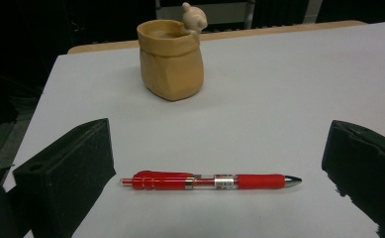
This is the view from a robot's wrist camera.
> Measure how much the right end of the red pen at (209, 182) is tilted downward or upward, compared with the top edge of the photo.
0°
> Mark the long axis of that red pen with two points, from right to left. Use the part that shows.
(301, 182) and (121, 181)
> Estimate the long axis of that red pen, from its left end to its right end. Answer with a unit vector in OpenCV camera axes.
x=1.00, y=0.01, z=-0.01
